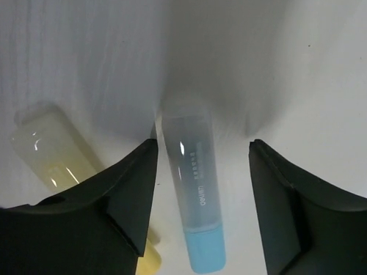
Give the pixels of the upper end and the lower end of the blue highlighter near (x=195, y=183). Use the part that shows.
(x=183, y=104) and (x=210, y=272)
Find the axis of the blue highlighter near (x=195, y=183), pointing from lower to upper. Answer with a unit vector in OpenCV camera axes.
x=-0.15, y=-0.87, z=-0.47
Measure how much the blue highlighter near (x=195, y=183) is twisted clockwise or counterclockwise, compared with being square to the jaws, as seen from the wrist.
CCW by 7 degrees
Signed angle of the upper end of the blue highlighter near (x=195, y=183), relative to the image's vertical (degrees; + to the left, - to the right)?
9
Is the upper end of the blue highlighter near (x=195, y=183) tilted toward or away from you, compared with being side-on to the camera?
Toward
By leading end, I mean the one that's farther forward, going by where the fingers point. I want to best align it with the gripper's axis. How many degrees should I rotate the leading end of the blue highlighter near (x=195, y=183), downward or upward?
Turn it down by 63 degrees
